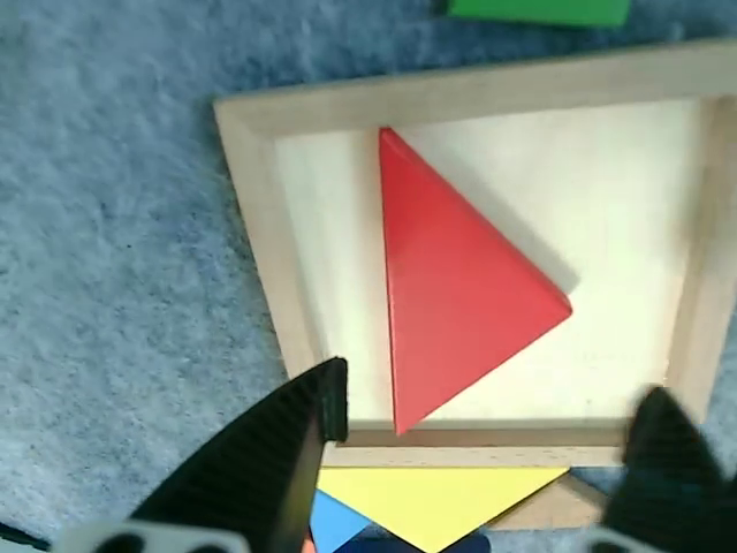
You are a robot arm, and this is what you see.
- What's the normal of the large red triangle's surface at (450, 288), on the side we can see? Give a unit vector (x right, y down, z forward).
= (-0.12, 0.49, -0.86)
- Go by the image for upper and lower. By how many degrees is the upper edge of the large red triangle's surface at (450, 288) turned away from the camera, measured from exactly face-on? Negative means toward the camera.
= -31
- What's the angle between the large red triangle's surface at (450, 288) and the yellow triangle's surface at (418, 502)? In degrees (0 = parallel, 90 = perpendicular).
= 0 deg
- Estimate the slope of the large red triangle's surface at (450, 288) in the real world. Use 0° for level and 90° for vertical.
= 1 deg
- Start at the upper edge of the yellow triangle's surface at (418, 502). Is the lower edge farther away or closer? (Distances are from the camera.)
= farther away
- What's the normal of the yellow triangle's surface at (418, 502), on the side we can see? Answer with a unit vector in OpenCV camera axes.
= (-0.11, 0.49, -0.86)
